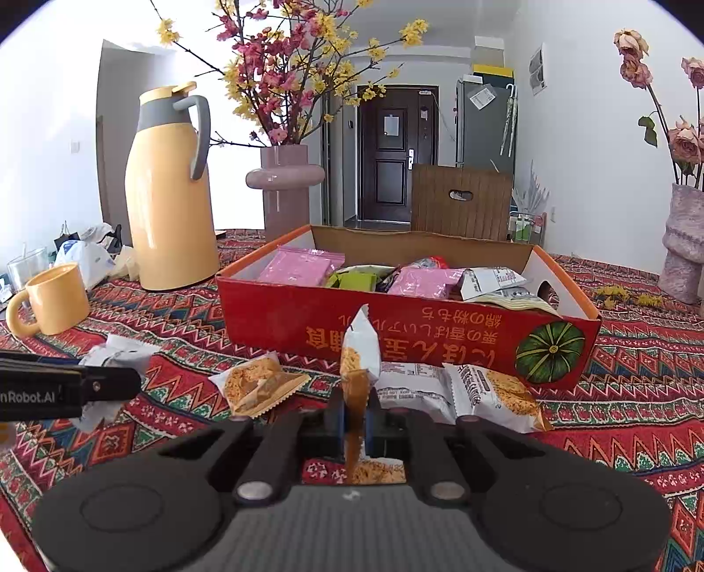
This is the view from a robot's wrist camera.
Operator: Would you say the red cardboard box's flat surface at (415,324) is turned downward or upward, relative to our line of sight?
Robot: down
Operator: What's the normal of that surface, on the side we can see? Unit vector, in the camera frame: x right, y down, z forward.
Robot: (-0.26, 0.41, -0.87)
